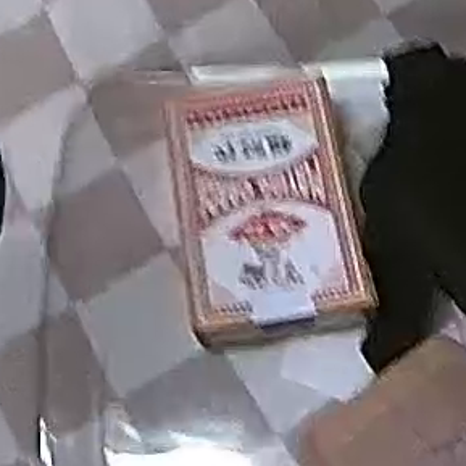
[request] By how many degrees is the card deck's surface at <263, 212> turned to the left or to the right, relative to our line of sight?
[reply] To the left by 6 deg
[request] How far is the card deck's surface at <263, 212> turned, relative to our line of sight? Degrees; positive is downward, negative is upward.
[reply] -22
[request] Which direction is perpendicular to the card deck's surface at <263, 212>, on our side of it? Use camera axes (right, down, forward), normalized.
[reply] (-0.12, -0.35, -0.93)
